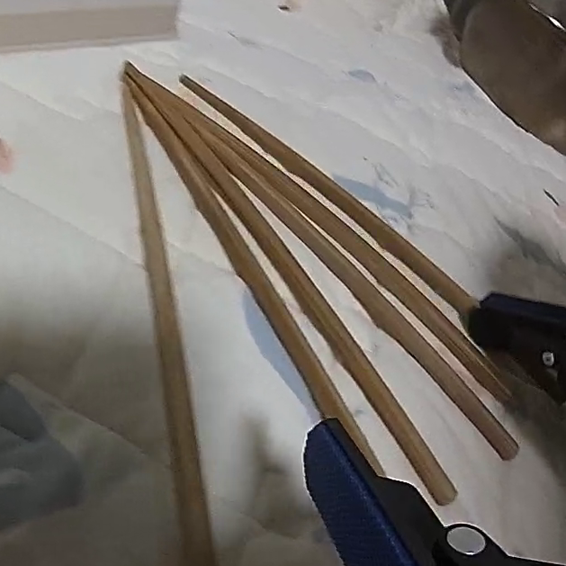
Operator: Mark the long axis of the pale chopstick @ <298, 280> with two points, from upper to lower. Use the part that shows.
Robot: <129, 67> and <446, 505>
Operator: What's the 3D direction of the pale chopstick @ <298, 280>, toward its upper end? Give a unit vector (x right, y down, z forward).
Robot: x=-0.53, y=-0.74, z=0.42
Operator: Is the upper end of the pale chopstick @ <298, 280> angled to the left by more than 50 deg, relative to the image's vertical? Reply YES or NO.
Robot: NO
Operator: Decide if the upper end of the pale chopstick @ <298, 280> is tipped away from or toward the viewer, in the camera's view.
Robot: away from the viewer
